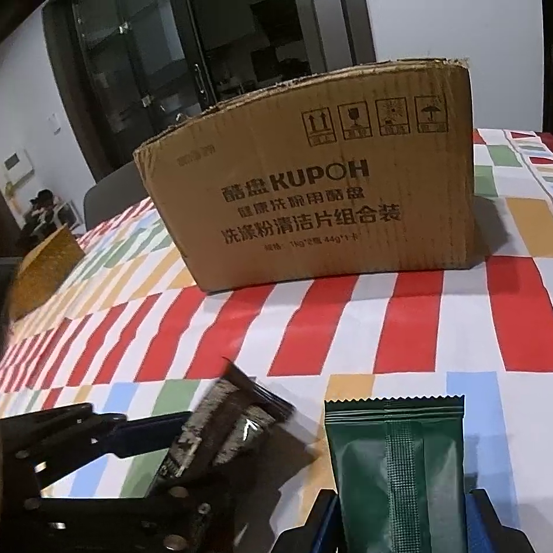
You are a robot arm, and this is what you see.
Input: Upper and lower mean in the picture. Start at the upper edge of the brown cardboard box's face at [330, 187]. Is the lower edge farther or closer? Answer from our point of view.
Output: Farther
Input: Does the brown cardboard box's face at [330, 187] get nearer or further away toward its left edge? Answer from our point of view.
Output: Further away
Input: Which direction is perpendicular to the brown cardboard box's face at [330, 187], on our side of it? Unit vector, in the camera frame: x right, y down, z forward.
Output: (-0.29, 0.64, -0.71)
